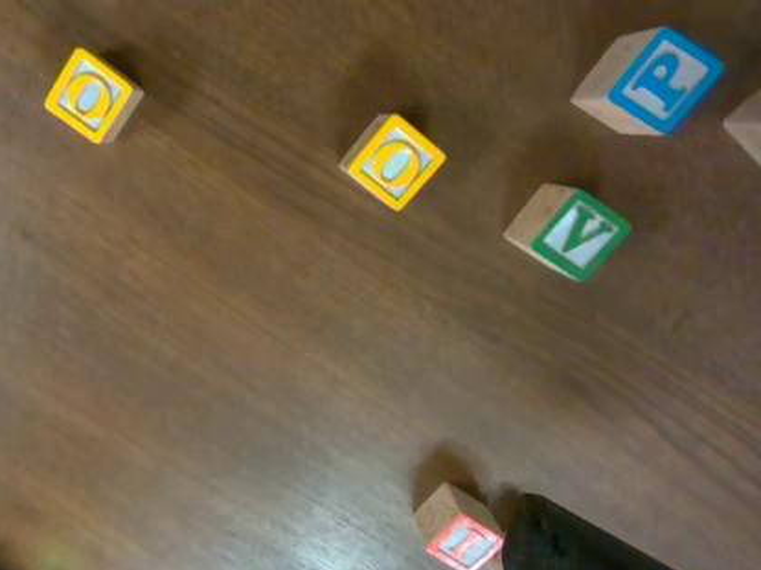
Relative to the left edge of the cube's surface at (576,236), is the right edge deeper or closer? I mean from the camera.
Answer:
Deeper.
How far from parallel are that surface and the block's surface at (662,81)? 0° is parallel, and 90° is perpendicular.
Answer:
3 deg.
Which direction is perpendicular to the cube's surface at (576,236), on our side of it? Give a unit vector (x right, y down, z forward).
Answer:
[0.16, 0.27, -0.95]
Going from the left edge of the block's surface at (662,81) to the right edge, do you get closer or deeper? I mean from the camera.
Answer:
Deeper.
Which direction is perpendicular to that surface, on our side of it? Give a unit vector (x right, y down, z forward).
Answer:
[0.20, 0.24, -0.95]
